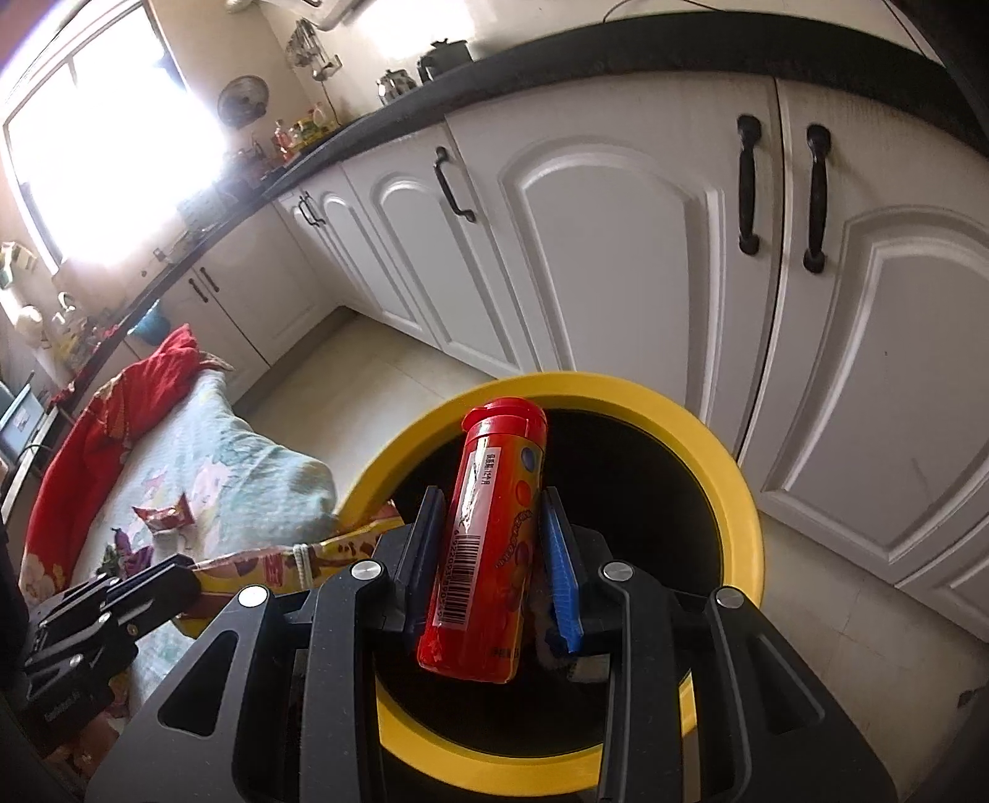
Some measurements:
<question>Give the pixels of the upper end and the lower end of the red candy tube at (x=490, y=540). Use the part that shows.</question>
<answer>(x=512, y=396) and (x=465, y=680)</answer>
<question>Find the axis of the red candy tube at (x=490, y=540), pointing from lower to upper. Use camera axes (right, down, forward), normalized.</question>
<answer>x=0.15, y=-0.83, z=0.54</answer>
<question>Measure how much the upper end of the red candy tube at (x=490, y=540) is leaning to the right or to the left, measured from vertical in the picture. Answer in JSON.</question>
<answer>{"direction": "right", "degrees": 9}</answer>
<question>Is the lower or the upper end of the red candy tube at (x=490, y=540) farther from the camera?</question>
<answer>Upper.</answer>
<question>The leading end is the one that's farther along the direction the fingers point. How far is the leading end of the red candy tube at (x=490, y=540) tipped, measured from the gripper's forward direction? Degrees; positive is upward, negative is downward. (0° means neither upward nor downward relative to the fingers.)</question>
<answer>43</answer>
